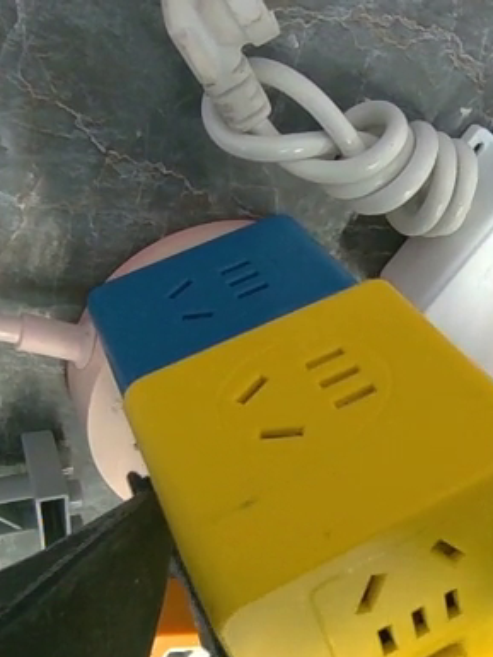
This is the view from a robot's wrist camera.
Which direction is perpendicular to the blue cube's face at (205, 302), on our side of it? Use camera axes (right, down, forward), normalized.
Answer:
x=-0.30, y=-0.75, z=-0.59
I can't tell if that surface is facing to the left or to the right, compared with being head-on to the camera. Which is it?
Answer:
left
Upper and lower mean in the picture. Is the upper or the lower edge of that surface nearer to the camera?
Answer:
lower
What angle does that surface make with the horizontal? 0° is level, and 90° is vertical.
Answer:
89 deg
